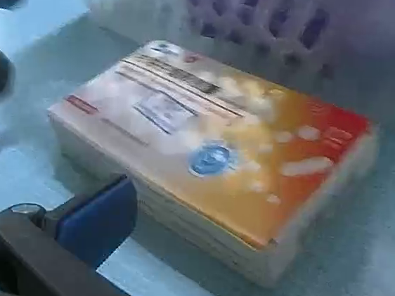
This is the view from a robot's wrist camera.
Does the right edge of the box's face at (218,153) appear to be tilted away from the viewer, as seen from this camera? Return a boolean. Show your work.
Normal (right, down, forward): (-0.20, -0.69, -0.70)
Result: False
